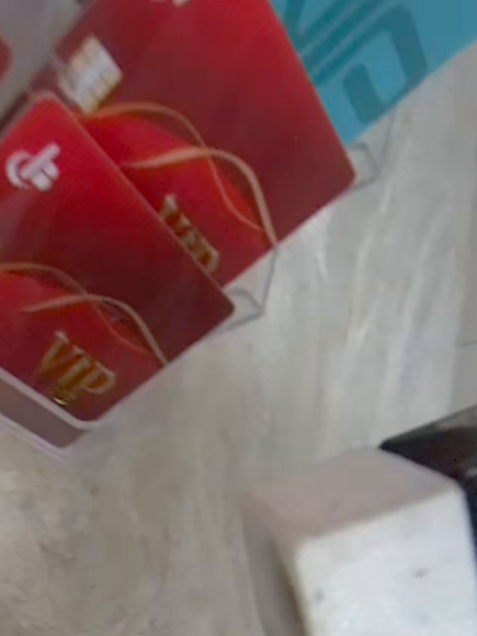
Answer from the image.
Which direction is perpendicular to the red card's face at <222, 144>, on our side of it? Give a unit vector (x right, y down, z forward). x=0.41, y=0.70, z=-0.59
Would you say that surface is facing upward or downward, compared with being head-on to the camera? Down.
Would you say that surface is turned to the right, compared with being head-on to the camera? Yes.
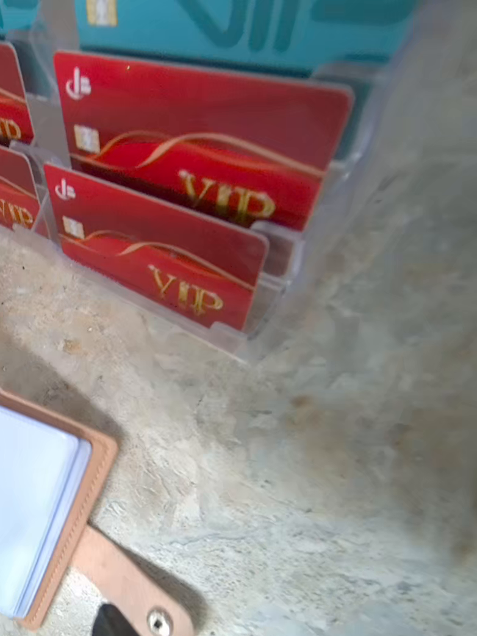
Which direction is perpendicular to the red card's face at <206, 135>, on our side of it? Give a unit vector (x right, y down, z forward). x=-0.49, y=0.65, z=-0.58
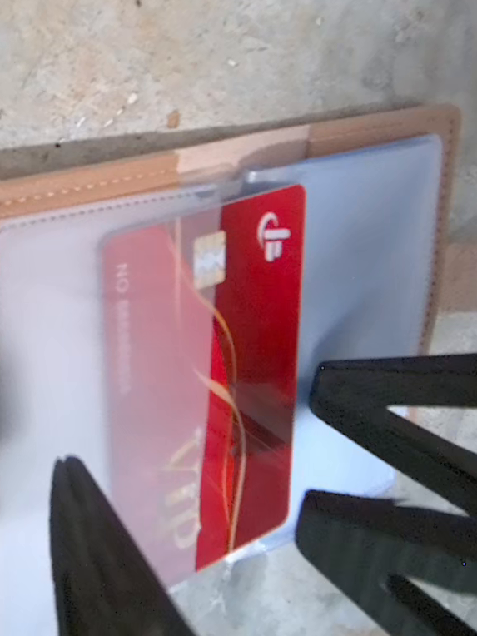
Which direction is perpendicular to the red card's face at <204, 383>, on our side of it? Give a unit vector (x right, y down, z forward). x=0.71, y=0.34, z=-0.61
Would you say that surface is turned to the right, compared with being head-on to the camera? Yes.
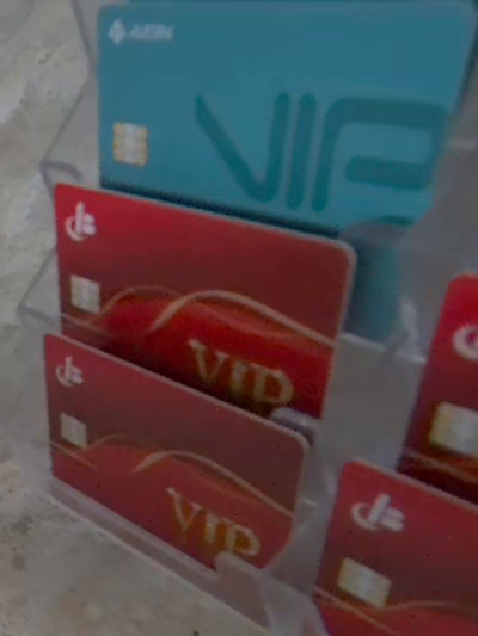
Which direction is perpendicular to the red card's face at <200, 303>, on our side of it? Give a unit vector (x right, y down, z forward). x=-0.67, y=0.39, z=-0.64
